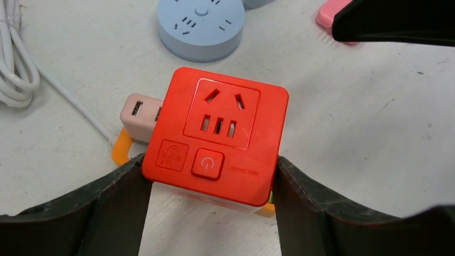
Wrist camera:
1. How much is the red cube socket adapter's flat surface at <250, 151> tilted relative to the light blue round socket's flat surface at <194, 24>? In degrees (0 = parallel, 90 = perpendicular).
8 degrees
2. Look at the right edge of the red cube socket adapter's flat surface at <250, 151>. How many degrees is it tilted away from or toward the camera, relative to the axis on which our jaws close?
toward by 1 degree
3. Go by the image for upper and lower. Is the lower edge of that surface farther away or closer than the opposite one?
closer
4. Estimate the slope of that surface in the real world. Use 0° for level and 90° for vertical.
8 degrees
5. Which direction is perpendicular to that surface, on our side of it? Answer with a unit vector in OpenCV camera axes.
x=0.00, y=-0.32, z=-0.95
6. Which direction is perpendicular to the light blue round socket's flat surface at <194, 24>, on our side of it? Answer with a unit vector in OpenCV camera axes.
x=0.11, y=-0.39, z=-0.91
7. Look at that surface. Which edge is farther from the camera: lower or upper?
upper
